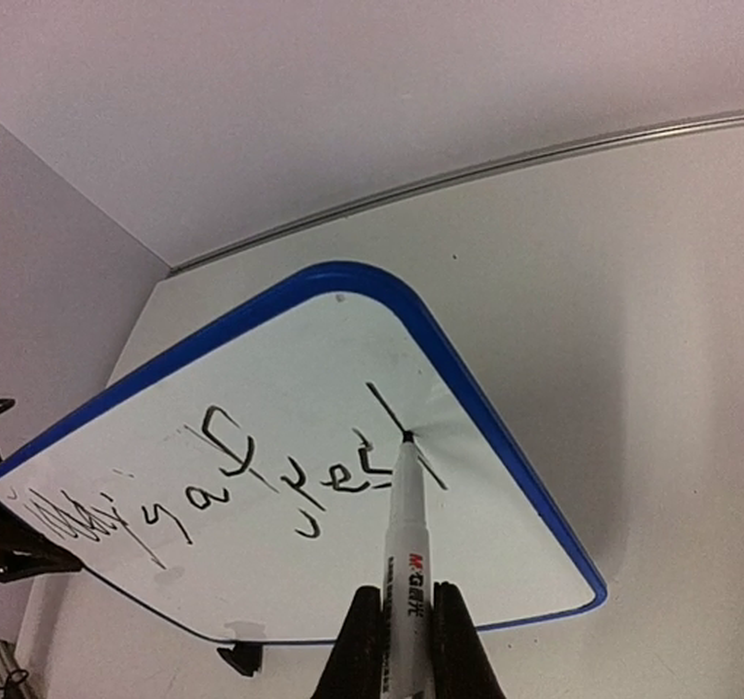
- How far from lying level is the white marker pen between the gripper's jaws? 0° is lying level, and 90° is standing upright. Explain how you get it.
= Ends: upper (408, 433); lower (406, 698)
Axis, lower to upper (right, down, forward): x=0.07, y=-0.37, z=0.93
Up: x=-0.57, y=-0.51, z=-0.65
Result: 27°
